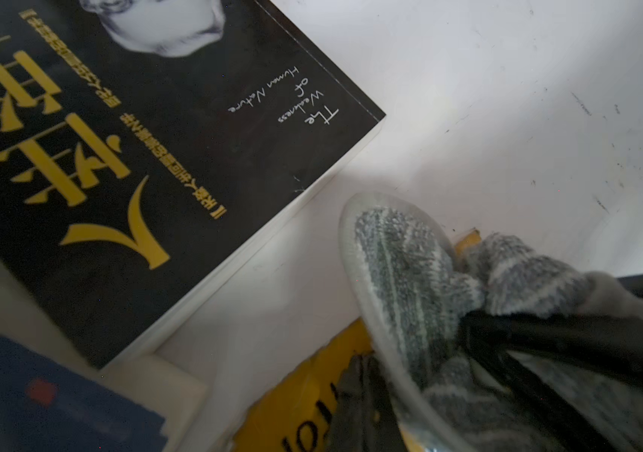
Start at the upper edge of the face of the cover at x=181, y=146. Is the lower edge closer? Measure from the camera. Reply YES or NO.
YES
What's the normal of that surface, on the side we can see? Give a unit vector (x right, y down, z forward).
(0.09, -0.29, -0.95)
